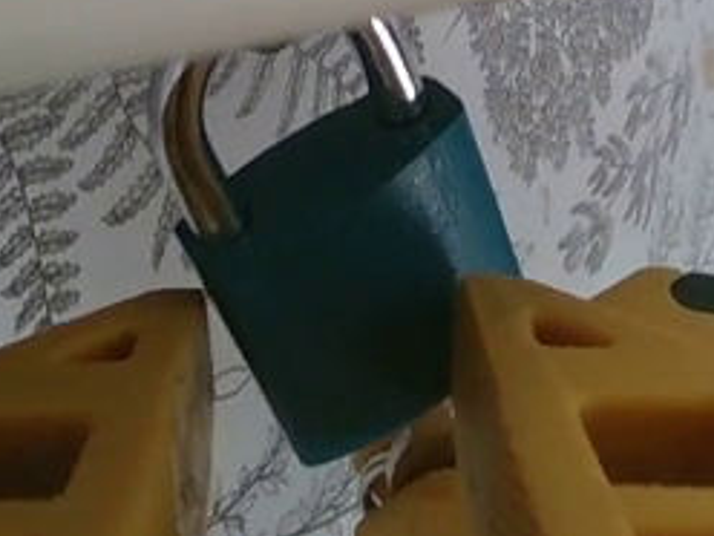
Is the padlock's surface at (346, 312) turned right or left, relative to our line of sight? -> right
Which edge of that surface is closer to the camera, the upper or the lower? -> upper
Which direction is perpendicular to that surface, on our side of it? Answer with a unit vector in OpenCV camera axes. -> x=0.18, y=0.49, z=-0.85
